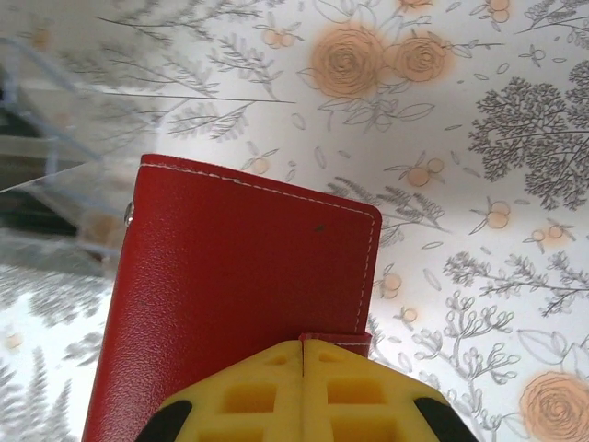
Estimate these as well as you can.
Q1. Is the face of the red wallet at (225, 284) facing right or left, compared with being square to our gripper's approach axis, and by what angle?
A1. Right by 9°.

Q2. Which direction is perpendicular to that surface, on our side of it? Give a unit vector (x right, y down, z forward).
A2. x=0.14, y=0.02, z=-0.99

